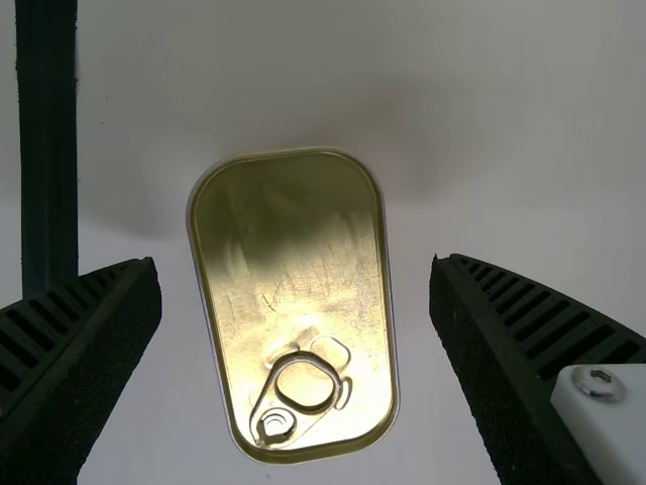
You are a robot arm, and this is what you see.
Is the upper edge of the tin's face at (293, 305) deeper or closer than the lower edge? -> Closer.
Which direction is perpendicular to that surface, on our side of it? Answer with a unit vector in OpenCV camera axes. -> [0.11, 0.23, -0.97]
